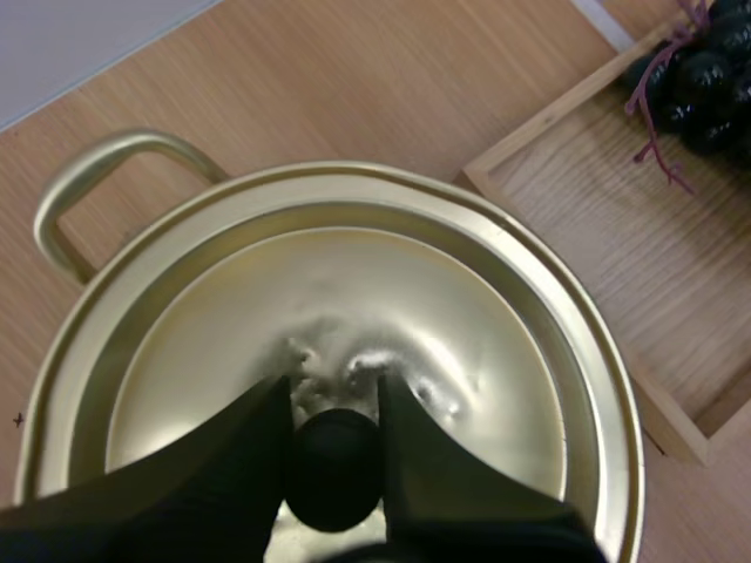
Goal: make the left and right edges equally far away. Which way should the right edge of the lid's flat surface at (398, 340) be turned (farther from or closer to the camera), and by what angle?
turn it 3° closer to the camera
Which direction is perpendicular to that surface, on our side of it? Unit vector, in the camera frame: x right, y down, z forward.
[0.00, -0.17, -0.99]
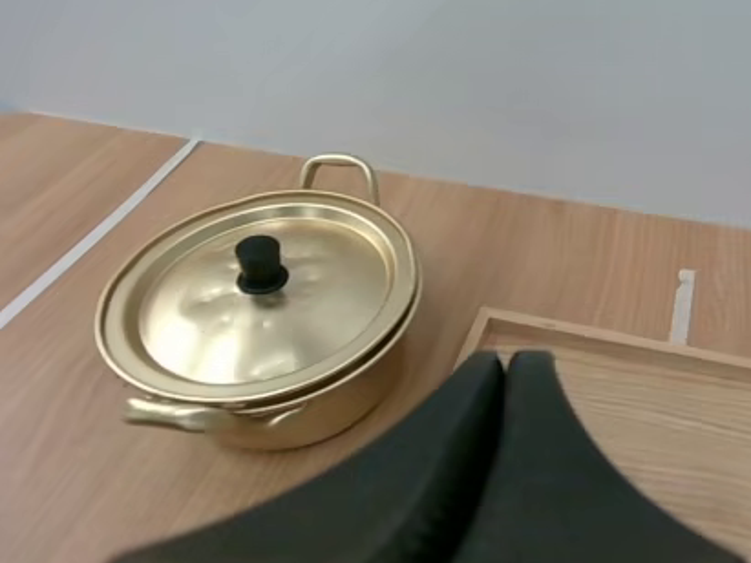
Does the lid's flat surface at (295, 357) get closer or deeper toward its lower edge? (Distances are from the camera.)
closer
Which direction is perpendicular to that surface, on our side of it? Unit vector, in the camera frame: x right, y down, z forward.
[-0.14, -0.73, -0.67]
